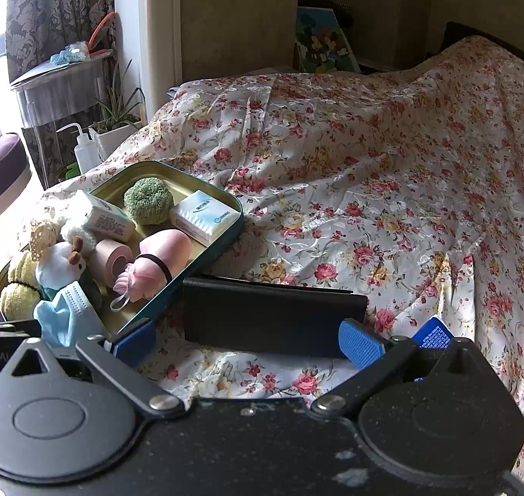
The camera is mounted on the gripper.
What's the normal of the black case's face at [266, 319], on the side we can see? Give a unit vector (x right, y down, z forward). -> x=-0.08, y=0.20, z=-0.98
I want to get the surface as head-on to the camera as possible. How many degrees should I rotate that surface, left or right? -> Turn it right by 4 deg
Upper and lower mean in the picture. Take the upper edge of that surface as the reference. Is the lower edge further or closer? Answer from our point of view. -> Further
